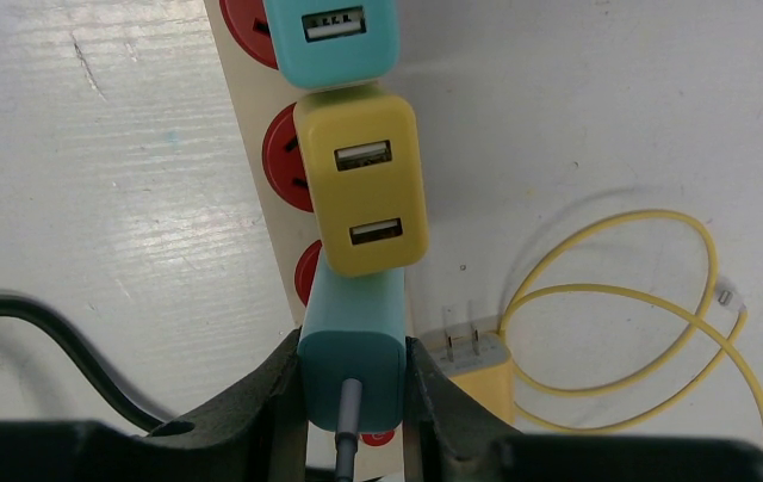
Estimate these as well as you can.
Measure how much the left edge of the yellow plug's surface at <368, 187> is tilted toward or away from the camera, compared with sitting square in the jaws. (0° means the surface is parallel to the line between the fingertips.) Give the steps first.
Normal (right, down, forward): x=0.09, y=0.43, z=-0.90
Line between the fingertips: x=1.00, y=0.01, z=-0.01
Result: Toward by 6 degrees
